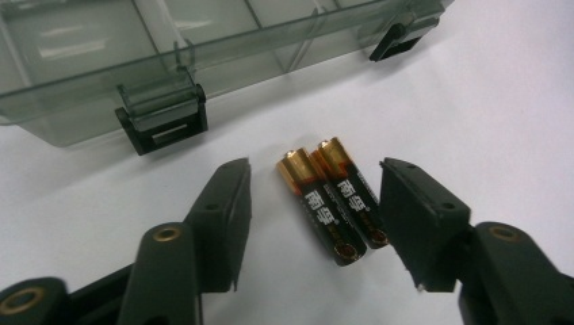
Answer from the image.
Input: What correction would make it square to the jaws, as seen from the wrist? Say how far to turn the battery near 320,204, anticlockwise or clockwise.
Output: Turn it clockwise by 33 degrees.
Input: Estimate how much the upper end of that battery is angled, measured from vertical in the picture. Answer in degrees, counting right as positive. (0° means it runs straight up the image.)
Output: -31
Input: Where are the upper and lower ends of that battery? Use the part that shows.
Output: 289,152 and 354,261
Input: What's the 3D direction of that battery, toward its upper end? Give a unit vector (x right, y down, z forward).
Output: (-0.51, -0.85, 0.11)
